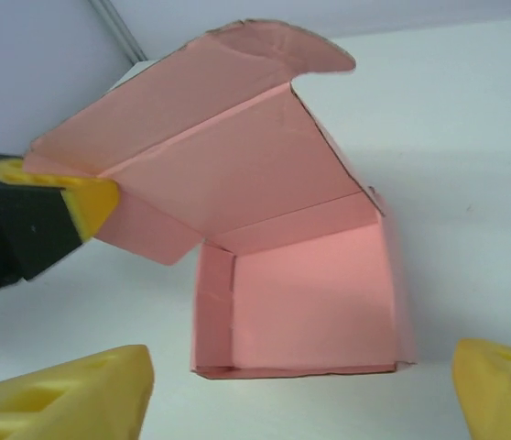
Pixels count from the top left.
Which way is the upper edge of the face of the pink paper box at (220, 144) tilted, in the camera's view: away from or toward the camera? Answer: Toward the camera
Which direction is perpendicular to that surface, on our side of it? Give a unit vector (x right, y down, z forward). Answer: (-0.01, 0.87, -0.50)
